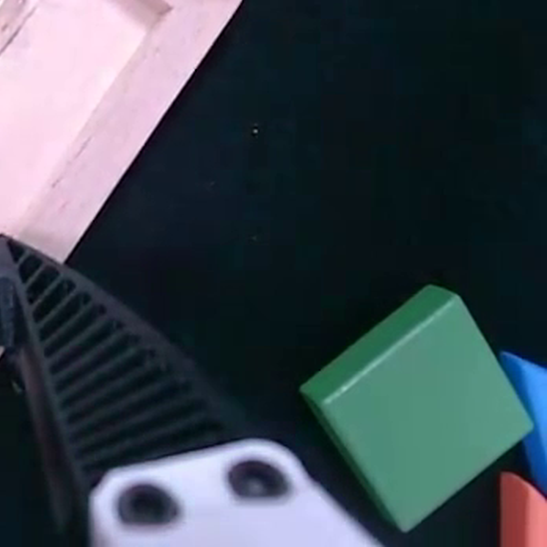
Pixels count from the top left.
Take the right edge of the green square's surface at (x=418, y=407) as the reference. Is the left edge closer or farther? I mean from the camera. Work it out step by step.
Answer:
Normal (right, down, forward): x=0.43, y=0.19, z=-0.88
Result: closer
